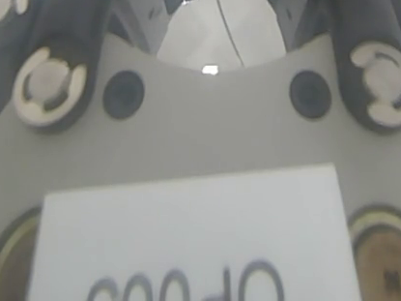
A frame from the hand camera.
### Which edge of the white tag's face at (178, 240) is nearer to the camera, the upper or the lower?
Lower.

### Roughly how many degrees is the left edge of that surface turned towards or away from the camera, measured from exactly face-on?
3° away.

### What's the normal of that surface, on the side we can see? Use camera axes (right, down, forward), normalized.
[-0.02, -0.32, -0.95]

